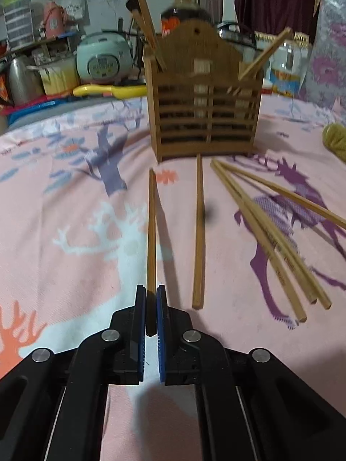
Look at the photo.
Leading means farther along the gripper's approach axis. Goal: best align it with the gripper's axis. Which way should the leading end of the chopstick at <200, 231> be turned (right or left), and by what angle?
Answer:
Turn it 11 degrees left
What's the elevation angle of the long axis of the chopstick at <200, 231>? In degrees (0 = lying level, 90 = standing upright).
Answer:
0 degrees
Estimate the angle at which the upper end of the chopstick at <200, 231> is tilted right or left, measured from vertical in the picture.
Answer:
0 degrees
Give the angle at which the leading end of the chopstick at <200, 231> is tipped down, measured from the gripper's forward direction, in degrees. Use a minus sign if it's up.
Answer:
-35
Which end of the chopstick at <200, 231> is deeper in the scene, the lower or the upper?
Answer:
Upper
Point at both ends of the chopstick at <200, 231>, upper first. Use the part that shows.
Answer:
<198, 154> and <197, 309>
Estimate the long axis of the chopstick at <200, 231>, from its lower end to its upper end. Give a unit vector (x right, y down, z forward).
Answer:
(0.09, -0.74, 0.67)
